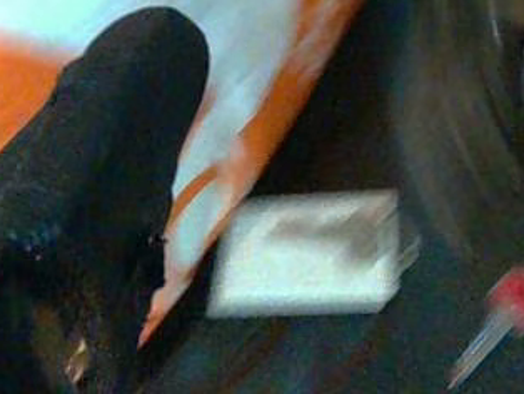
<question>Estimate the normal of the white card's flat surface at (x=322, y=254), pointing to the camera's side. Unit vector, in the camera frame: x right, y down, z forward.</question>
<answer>(-0.24, -0.51, -0.83)</answer>
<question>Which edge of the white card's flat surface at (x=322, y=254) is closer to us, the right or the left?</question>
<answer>the right edge</answer>
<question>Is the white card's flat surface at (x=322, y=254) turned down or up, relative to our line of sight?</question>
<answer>up</answer>
